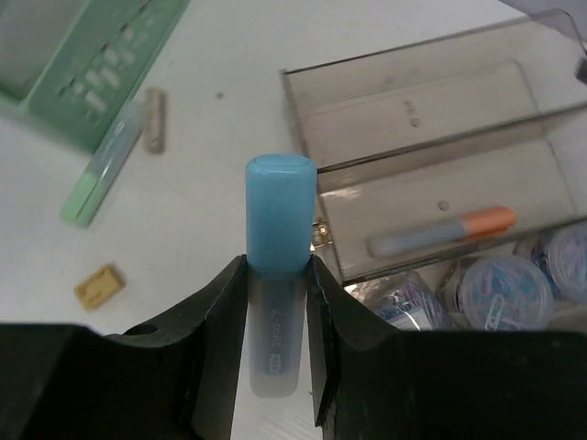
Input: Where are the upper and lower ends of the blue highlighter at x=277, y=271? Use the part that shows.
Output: x=281, y=154 and x=273, y=397
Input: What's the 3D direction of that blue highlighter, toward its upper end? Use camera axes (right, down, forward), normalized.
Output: (0.05, -0.92, -0.40)
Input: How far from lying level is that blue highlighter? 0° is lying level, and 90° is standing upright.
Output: 34°
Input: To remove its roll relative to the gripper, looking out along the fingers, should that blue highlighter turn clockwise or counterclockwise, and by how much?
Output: Turn it CCW by 3°
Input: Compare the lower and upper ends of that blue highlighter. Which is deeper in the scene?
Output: Lower
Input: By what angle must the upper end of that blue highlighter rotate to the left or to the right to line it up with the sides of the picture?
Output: Turn it left by 2°
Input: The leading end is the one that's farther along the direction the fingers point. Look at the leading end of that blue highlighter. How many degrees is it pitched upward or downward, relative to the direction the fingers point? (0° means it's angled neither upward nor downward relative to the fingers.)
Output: Up by 63°
